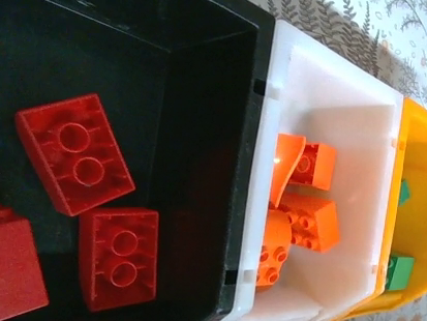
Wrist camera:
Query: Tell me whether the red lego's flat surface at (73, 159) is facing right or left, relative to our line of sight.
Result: Right
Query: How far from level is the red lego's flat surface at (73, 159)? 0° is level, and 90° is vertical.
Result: 3°
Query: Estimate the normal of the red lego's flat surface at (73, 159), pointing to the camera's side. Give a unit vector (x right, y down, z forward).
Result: [0.52, 0.04, -0.86]
